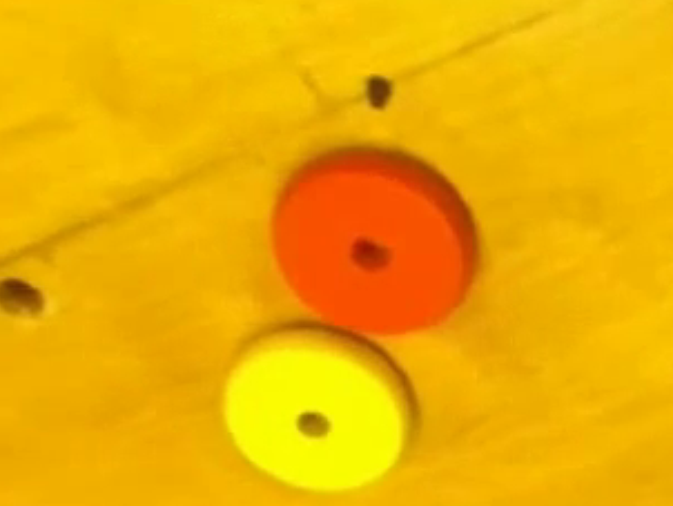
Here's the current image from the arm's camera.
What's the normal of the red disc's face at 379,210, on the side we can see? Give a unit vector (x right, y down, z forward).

[-0.16, 0.46, -0.88]

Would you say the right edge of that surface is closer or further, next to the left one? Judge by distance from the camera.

Closer.

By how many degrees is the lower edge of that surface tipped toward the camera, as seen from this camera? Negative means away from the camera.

-26

